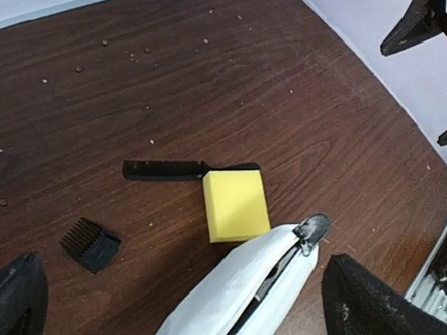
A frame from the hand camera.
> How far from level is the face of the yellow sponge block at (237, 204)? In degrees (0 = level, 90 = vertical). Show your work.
Normal (right, down, forward): (0.32, -0.40, -0.86)
Up: (0.32, -0.41, -0.85)
Result: 1 degree
